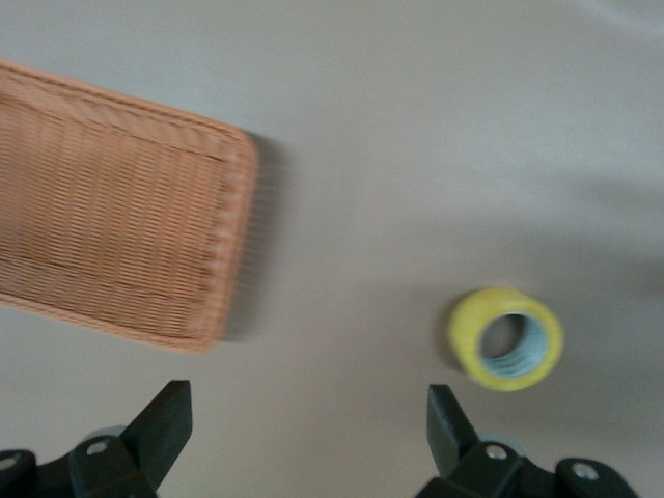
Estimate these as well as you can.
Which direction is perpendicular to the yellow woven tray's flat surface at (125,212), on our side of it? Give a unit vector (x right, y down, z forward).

x=-0.03, y=0.18, z=-0.98

